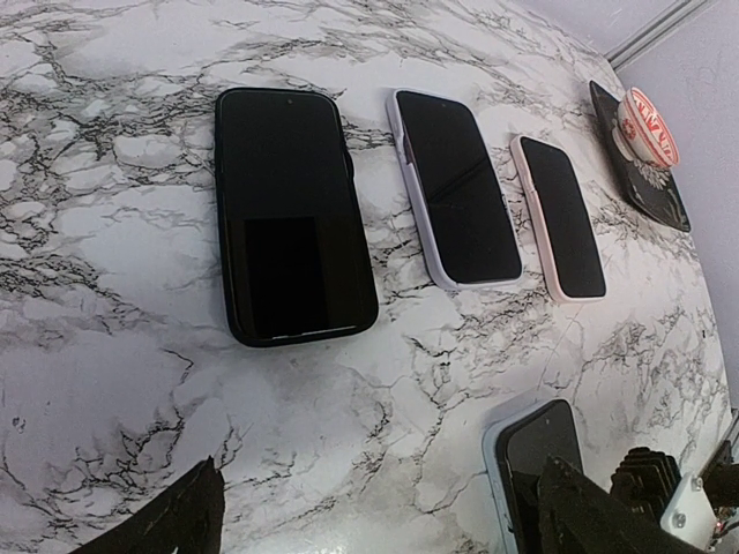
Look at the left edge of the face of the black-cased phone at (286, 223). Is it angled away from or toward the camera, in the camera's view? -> Toward
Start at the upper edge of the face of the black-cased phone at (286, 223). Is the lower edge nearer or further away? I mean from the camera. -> Nearer
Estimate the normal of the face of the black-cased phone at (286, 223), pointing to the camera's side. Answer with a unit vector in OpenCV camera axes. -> (0.41, -0.29, -0.87)
